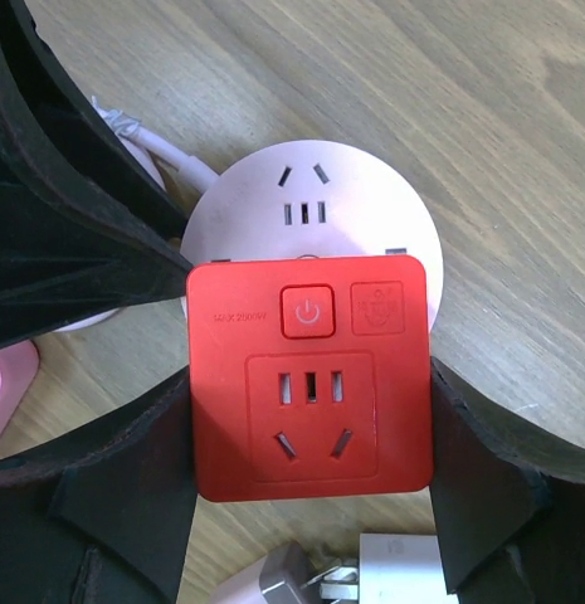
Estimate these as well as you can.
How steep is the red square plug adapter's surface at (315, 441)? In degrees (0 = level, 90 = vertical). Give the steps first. Normal (right, down, forward): (-0.06, -0.01, -1.00)
Up: (-0.13, 0.03, -0.99)
Result: 5°
